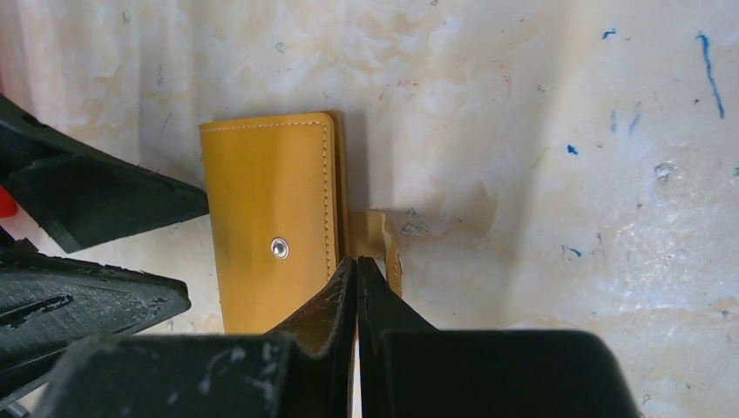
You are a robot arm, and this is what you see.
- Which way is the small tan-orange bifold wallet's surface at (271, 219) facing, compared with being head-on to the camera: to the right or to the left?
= To the left
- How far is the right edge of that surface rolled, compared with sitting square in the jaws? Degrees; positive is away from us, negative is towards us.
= -27
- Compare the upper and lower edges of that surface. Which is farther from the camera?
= The lower edge
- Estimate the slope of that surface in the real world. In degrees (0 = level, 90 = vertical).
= 2°
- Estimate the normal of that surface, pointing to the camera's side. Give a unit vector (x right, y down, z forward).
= (-0.45, 0.17, -0.88)
